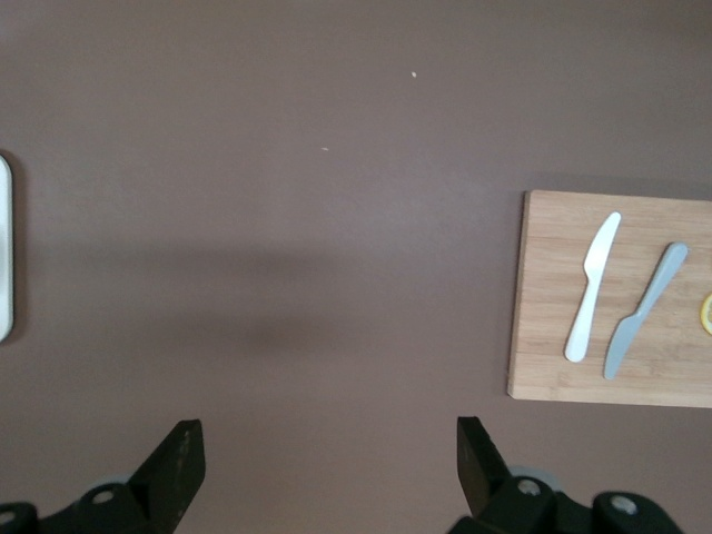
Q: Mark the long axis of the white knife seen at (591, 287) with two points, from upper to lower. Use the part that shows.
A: (609, 210) and (573, 361)
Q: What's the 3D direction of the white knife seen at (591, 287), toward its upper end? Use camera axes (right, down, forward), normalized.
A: (0.19, -0.98, -0.07)
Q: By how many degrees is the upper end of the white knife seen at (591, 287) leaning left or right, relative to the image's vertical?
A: right by 13 deg
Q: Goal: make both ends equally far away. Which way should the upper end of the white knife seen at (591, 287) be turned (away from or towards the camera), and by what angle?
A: 0 deg
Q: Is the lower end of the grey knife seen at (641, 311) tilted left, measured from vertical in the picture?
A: yes
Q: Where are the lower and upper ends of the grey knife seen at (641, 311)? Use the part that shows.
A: (601, 375) and (683, 243)
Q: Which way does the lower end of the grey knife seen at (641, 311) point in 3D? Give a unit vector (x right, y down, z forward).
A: (-0.48, 0.87, 0.09)
